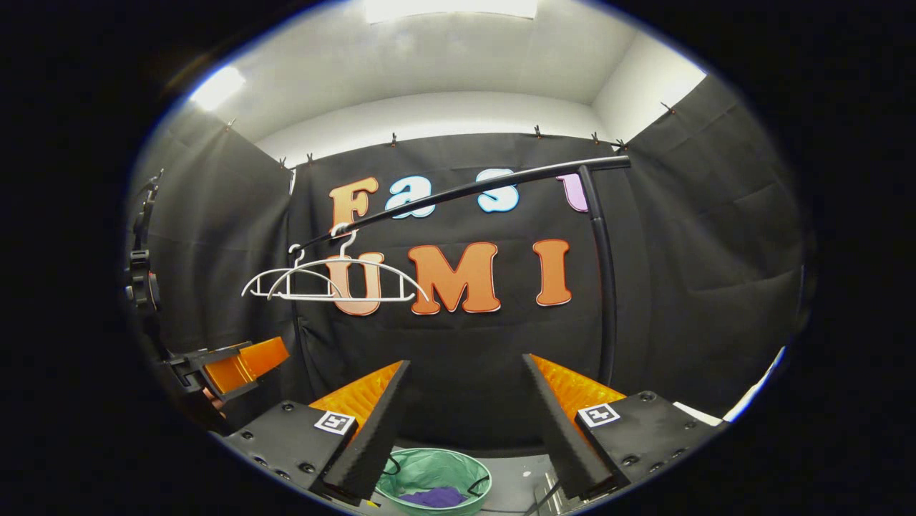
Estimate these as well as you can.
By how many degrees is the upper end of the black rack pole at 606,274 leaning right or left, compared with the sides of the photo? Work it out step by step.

Ends: upper 581,164; lower 602,385
Result: 6° left

